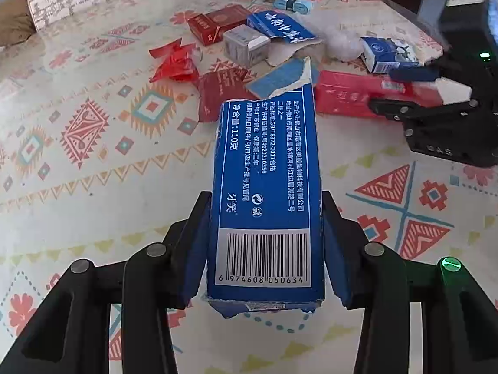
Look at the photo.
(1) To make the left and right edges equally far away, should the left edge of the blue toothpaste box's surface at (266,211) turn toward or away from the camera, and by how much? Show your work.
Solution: Normal (right, down, forward): x=-0.14, y=-0.34, z=-0.93
Result: Turn it 5° toward the camera.
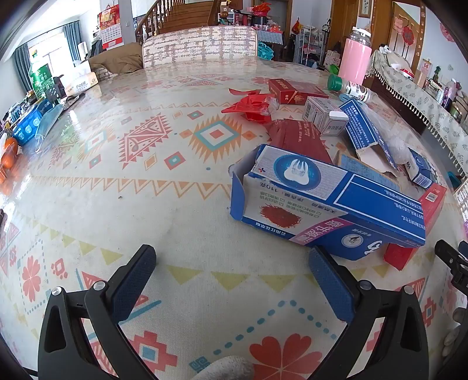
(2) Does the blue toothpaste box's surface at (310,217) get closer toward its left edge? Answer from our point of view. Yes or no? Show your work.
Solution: Normal (right, down, forward): x=-0.42, y=0.70, z=-0.58
Result: No.
